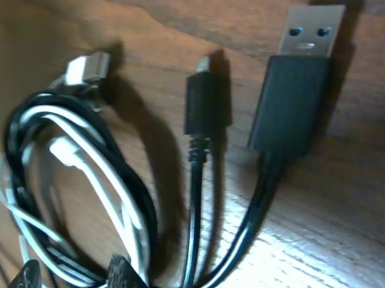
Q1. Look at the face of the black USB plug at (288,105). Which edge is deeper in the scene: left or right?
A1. The left edge.

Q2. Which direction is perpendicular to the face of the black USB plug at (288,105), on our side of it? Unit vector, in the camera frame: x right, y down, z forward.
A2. [-0.38, 0.09, -0.92]

